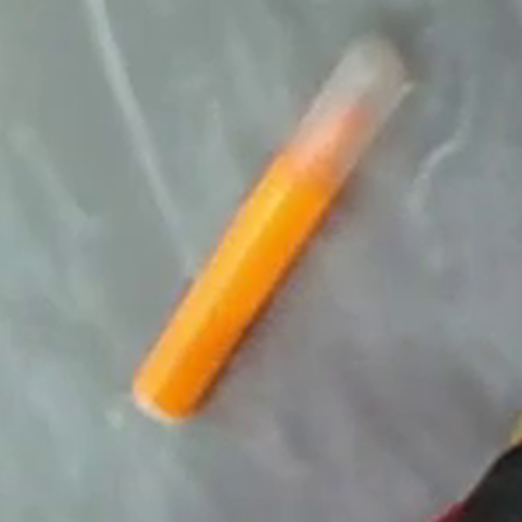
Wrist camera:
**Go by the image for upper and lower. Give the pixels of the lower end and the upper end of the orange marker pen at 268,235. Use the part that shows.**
156,418 and 393,48

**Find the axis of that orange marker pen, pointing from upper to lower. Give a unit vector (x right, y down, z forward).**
(-0.47, 0.65, 0.60)

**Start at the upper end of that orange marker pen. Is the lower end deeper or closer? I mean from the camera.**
Deeper

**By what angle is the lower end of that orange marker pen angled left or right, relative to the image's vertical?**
33° left

